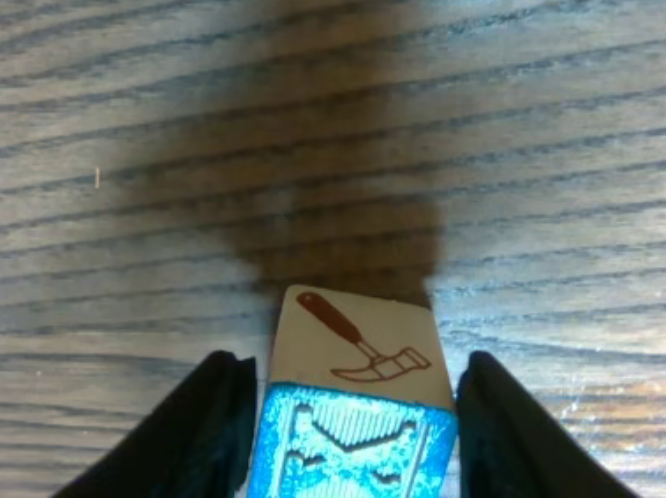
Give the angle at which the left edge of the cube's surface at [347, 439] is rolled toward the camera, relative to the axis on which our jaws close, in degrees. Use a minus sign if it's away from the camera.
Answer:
2
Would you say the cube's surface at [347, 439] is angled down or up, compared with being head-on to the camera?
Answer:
down
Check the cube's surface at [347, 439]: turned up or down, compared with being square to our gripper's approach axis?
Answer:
up
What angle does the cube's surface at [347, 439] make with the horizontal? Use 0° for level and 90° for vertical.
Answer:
14°
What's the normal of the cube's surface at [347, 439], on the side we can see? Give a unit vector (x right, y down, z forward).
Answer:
[0.03, 0.20, -0.98]
